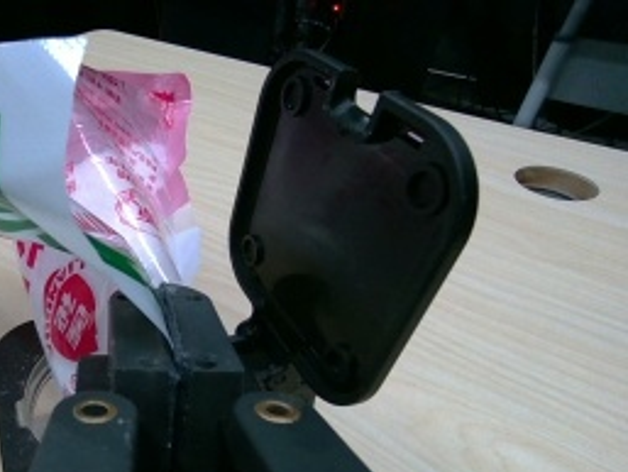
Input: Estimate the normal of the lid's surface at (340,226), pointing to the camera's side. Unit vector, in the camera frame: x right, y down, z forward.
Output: [-0.83, 0.09, -0.55]
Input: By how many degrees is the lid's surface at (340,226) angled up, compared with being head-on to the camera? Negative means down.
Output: -8
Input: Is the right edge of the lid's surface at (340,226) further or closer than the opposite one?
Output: closer
